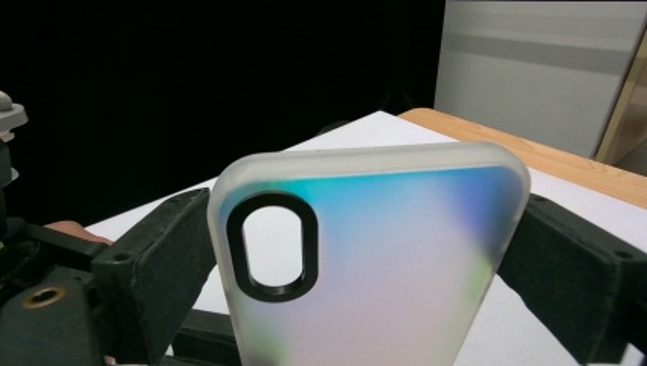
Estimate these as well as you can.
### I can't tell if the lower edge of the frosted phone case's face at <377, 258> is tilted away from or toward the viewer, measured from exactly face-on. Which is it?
away from the viewer

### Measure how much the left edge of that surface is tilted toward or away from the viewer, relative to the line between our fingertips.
toward the viewer by 7°

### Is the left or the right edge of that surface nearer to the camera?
the left edge

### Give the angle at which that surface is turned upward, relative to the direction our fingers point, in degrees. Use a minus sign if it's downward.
-10

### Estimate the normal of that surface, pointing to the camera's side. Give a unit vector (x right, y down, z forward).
x=0.12, y=0.47, z=-0.87

